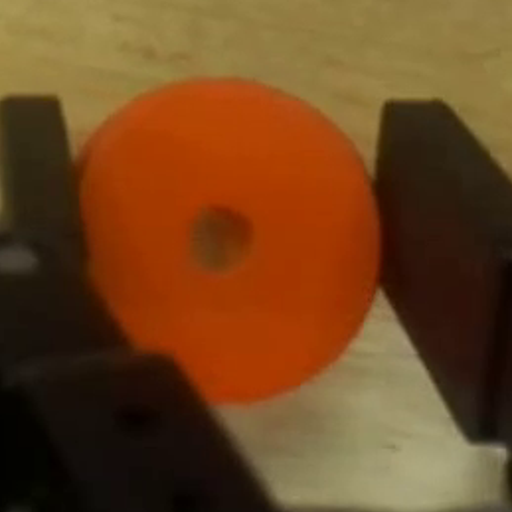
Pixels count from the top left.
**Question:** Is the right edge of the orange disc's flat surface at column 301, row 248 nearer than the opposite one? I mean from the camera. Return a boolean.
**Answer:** False

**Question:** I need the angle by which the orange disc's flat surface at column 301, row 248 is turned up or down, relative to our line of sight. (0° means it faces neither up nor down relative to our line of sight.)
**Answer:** 0°

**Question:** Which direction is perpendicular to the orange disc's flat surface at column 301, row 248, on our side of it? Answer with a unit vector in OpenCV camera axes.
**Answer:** [0.19, 0.00, -0.98]

